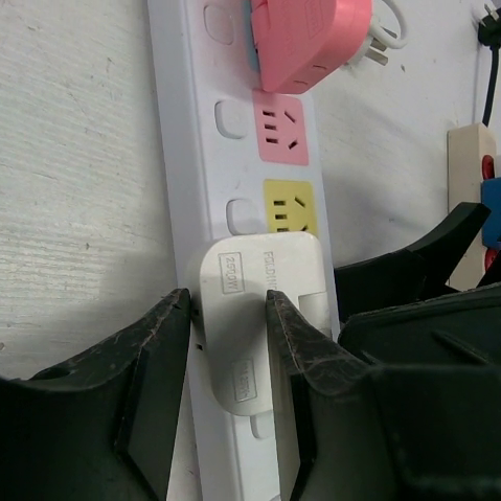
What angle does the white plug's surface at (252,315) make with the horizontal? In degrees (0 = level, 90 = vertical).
11 degrees
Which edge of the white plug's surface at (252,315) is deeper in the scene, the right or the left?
right
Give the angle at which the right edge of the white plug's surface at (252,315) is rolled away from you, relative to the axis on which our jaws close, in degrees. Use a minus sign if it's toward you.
30
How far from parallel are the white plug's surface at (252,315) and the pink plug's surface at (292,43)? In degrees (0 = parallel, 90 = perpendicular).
87 degrees
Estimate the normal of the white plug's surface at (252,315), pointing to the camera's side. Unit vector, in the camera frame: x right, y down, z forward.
x=0.51, y=-0.08, z=-0.86
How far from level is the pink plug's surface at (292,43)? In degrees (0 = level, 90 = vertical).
82 degrees
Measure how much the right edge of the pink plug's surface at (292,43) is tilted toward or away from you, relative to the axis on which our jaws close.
toward by 51 degrees
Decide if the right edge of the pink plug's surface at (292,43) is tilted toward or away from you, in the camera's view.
toward
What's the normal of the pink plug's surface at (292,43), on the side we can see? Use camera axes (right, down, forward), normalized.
x=-0.77, y=0.32, z=-0.55
